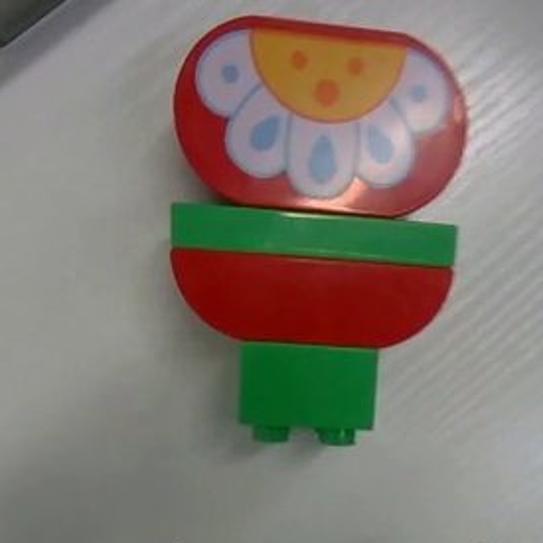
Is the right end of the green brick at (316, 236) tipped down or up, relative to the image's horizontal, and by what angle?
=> down by 5 degrees
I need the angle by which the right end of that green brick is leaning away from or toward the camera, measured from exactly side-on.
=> away by 3 degrees
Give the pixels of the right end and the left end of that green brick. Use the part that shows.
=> (455, 248) and (172, 224)
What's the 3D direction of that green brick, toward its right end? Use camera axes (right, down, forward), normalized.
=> [1.00, 0.06, 0.00]
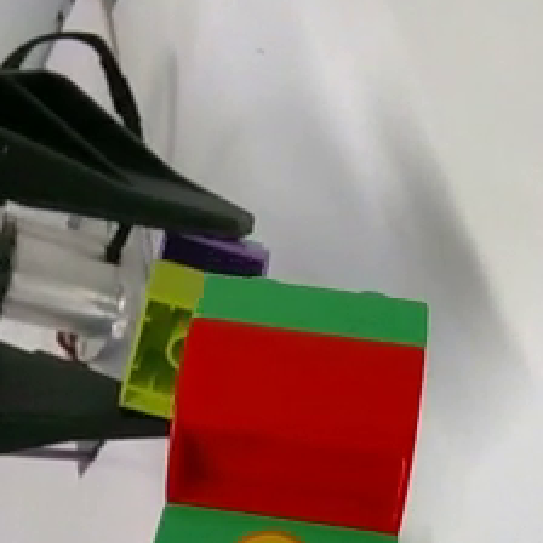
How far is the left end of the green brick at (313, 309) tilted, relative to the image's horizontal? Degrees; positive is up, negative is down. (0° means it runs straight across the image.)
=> 7
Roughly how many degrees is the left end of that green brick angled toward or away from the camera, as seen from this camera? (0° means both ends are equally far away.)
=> 0 degrees
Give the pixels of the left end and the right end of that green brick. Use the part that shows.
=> (198, 294) and (428, 324)
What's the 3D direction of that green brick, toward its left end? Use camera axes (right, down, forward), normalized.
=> [-0.99, -0.12, 0.05]
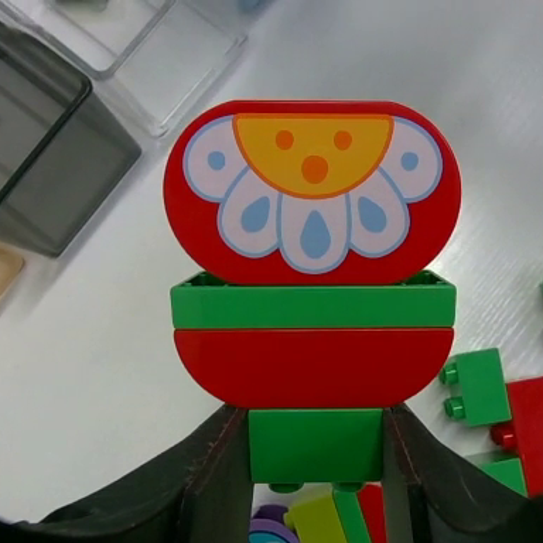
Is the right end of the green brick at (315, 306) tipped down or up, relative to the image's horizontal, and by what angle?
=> up by 1 degree
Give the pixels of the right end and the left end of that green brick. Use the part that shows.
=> (454, 305) and (172, 308)
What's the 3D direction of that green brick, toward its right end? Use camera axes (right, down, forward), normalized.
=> [1.00, -0.01, -0.08]
